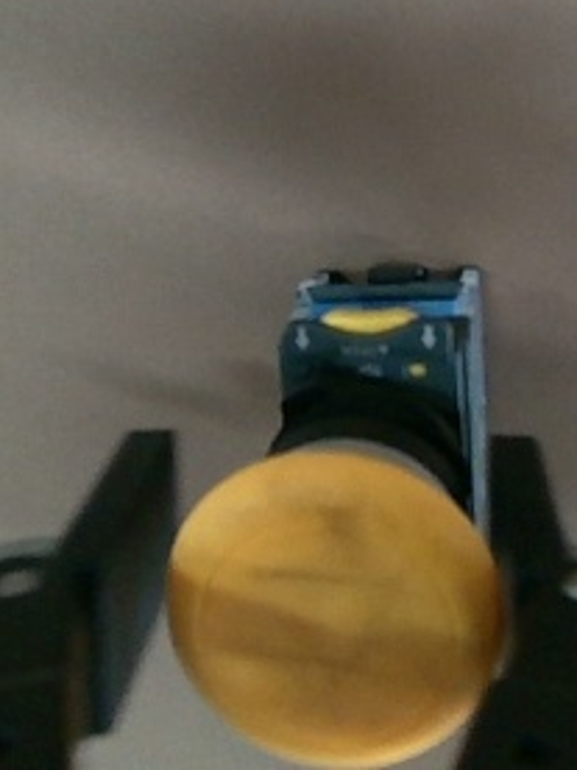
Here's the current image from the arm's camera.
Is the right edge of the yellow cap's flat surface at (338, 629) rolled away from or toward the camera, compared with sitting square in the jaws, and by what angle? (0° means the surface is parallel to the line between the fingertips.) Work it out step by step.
Normal (right, down, forward): x=-0.18, y=0.31, z=-0.93
Line between the fingertips: x=0.99, y=0.00, z=-0.10
Result: 5 deg toward

